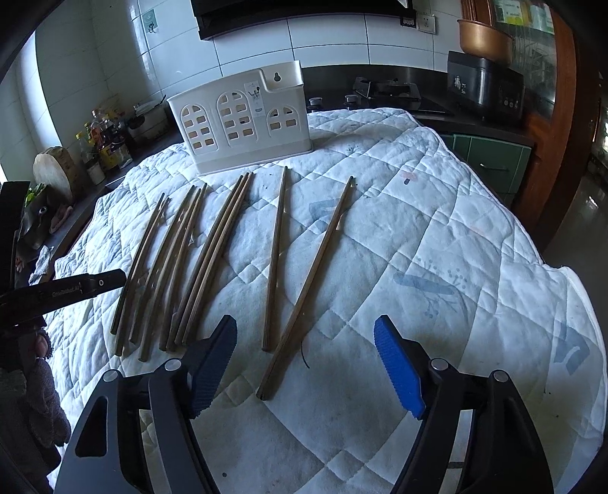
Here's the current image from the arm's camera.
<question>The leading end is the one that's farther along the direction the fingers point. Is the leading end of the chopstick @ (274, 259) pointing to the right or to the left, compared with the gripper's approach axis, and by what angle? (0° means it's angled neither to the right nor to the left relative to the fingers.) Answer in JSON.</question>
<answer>{"direction": "none", "degrees": 0}</answer>
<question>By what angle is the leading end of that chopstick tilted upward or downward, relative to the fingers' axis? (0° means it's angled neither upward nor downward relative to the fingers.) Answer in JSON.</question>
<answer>{"direction": "up", "degrees": 35}</answer>
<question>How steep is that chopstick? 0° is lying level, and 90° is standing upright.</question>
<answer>0°</answer>
